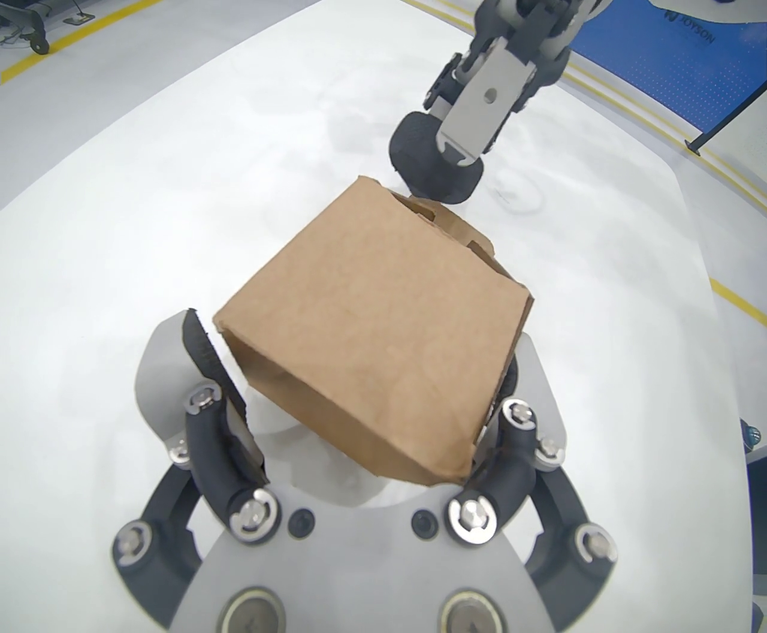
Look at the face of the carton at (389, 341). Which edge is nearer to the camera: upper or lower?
lower

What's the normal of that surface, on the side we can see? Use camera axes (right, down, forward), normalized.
[0.22, -0.37, -0.90]

